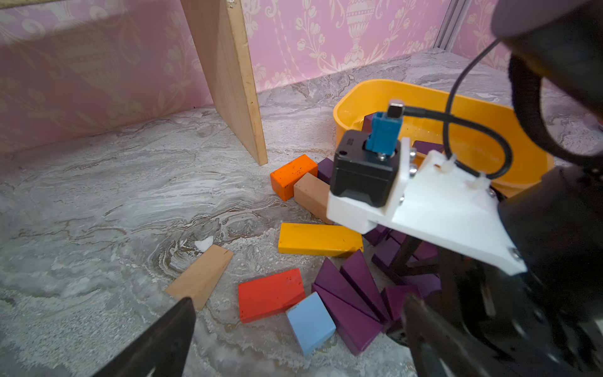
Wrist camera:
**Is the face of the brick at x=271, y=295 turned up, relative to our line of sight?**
yes

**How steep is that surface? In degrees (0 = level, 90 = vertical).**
1°

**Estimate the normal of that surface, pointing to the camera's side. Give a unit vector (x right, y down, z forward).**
x=-0.02, y=-0.64, z=-0.76

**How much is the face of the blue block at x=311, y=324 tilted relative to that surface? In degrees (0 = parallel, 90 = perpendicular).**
2°

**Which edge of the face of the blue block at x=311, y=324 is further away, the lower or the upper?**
upper

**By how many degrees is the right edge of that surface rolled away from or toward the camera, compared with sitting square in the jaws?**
toward by 1°

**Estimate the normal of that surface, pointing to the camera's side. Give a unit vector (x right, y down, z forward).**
x=-0.02, y=-0.67, z=-0.74

